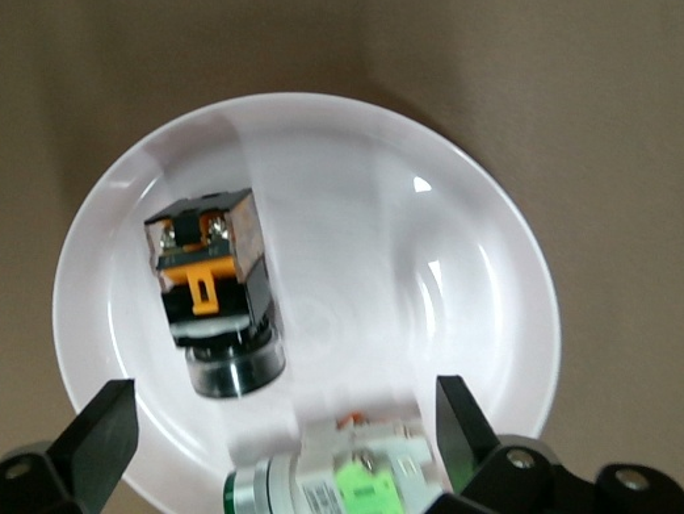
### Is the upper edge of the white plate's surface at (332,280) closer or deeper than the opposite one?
closer

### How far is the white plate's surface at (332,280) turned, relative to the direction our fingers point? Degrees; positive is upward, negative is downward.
-7

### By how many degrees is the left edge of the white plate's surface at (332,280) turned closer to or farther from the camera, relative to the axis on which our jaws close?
6° farther

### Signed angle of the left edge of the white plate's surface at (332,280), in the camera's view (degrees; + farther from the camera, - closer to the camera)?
4

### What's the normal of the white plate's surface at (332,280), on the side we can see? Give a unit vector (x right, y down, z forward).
(-0.05, 0.35, -0.94)

